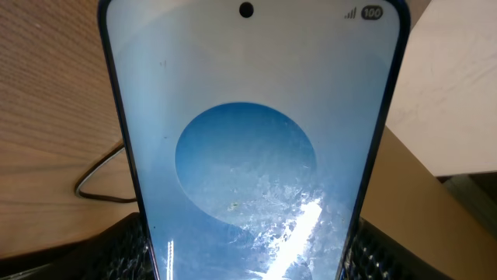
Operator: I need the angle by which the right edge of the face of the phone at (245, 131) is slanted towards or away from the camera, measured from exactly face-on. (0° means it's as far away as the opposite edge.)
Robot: Towards the camera by 3°.
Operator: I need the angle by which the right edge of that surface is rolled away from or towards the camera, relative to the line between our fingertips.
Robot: Towards the camera by 2°.
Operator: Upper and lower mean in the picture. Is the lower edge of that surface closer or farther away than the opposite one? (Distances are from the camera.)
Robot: Farther away.
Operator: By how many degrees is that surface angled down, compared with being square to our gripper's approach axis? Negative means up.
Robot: -3
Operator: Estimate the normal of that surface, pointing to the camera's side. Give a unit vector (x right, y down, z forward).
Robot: x=-0.05, y=0.40, z=-0.92
